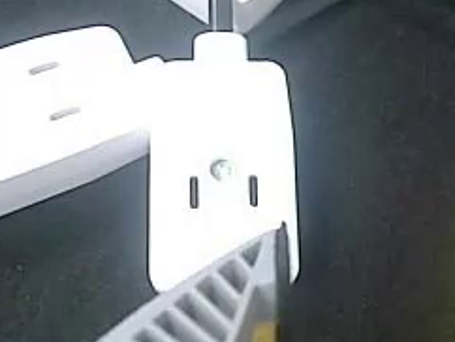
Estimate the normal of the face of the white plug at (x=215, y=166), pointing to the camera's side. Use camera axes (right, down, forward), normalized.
(-0.06, -0.34, -0.94)
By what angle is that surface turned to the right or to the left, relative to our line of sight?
4 degrees left
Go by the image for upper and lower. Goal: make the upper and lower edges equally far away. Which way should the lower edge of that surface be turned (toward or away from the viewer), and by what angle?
Turn it 20 degrees away from the viewer
